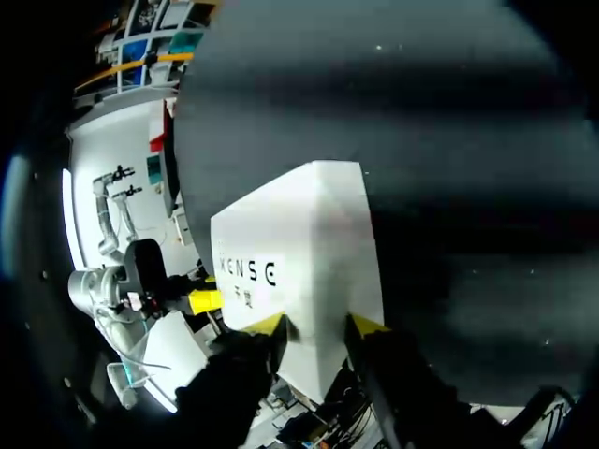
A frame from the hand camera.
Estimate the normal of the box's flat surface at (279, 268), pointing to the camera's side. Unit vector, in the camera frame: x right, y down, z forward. [-0.77, -0.03, -0.63]
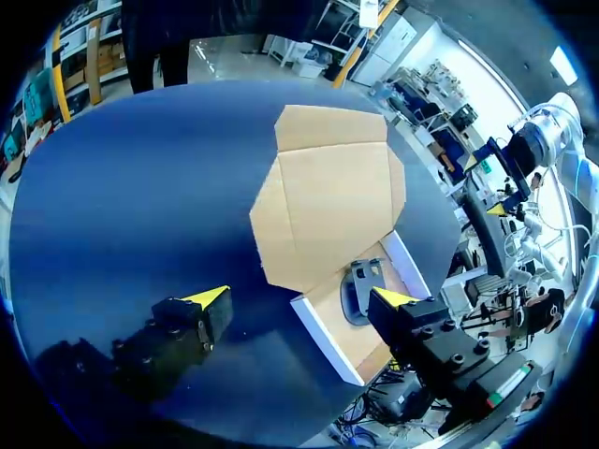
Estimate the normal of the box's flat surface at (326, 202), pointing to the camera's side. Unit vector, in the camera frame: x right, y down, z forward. [0.62, 0.17, -0.77]
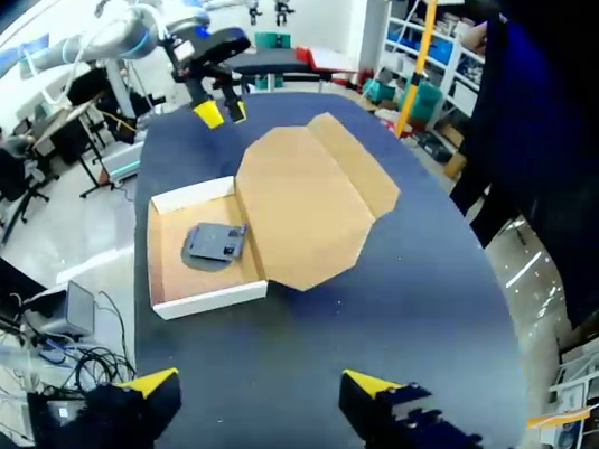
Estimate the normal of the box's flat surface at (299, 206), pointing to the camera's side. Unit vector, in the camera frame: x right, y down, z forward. [-0.45, -0.40, -0.80]
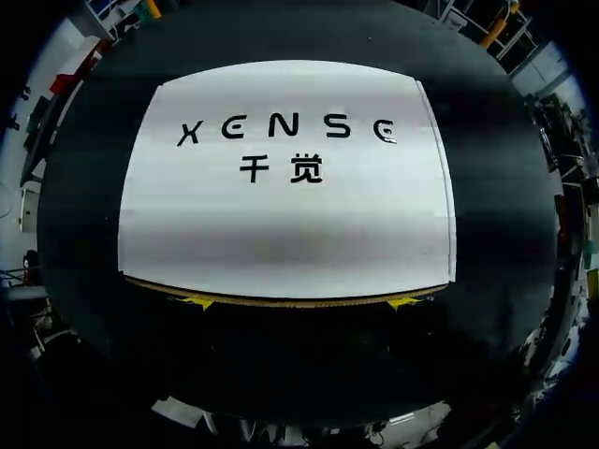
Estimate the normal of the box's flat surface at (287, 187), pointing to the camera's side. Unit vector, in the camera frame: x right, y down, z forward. [-0.01, -0.08, -1.00]
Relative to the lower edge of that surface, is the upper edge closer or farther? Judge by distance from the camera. farther
